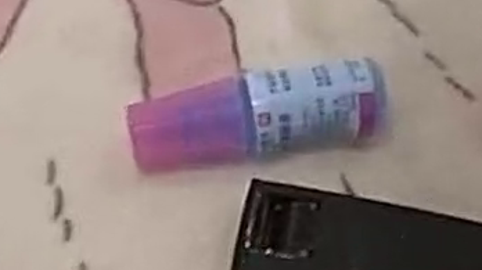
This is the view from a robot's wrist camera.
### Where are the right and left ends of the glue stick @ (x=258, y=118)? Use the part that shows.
(x=387, y=98) and (x=130, y=144)

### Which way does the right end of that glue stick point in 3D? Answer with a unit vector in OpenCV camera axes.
[0.98, -0.18, 0.05]

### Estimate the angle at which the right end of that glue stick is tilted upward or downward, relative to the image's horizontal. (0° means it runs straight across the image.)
10 deg upward.

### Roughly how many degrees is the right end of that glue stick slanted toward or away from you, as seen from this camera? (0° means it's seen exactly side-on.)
4 deg away from me.

